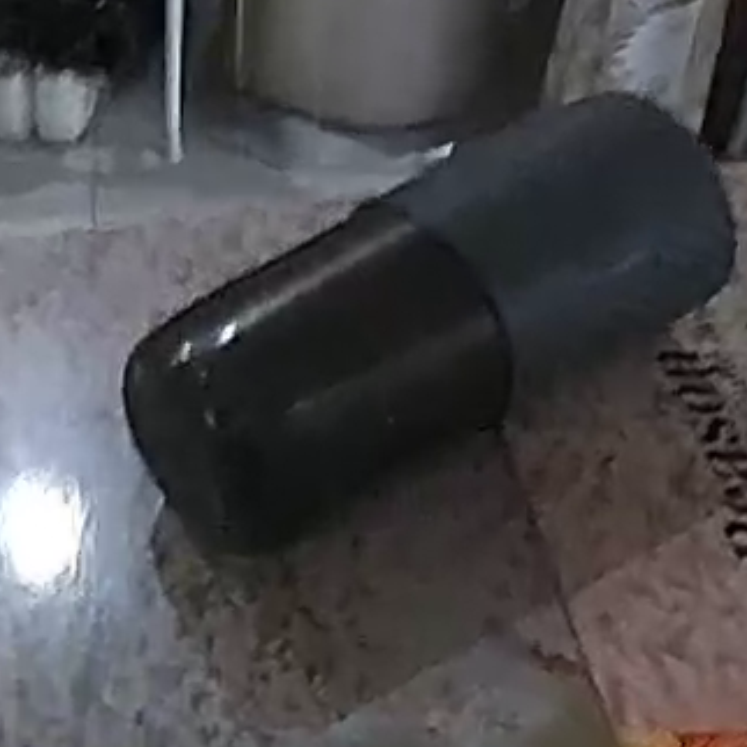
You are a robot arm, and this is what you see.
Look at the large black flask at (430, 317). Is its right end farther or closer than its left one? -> farther
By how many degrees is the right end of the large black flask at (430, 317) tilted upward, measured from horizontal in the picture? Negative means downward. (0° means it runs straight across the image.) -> 30
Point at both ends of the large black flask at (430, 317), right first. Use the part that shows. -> (716, 162) and (152, 485)
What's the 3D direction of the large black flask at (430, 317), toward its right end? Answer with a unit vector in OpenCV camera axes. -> [0.79, -0.47, 0.40]
